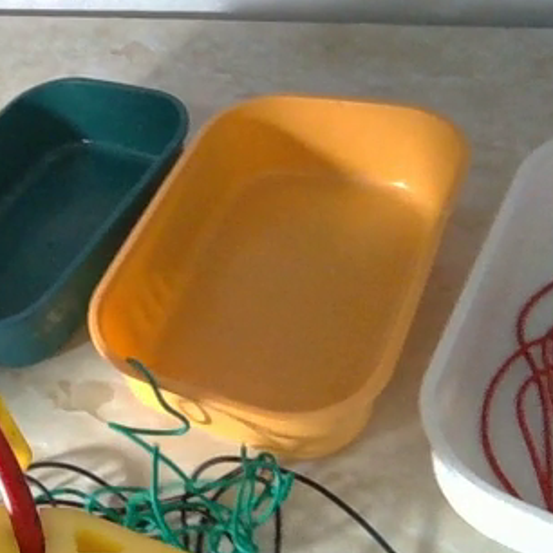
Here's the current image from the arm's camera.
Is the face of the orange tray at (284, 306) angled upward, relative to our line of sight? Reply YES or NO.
YES
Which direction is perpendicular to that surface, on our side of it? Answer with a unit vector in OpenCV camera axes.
[-0.06, -0.64, -0.77]
